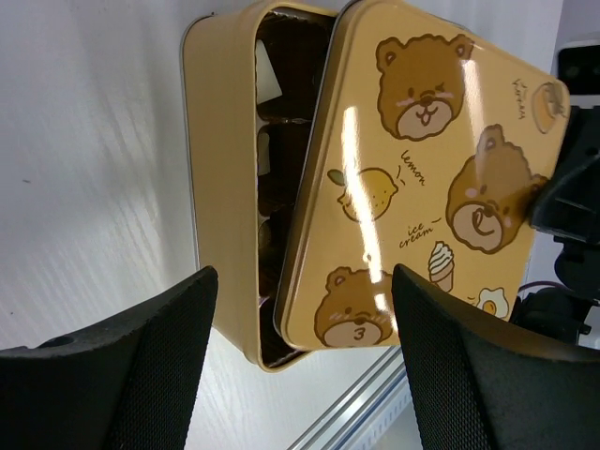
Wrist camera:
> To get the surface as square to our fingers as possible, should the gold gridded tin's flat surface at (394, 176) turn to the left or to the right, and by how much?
turn it left by 29 degrees
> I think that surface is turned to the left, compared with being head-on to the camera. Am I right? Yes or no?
no
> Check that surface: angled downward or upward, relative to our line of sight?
down
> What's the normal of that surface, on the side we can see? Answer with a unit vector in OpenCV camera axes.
(0.43, 0.35, -0.83)
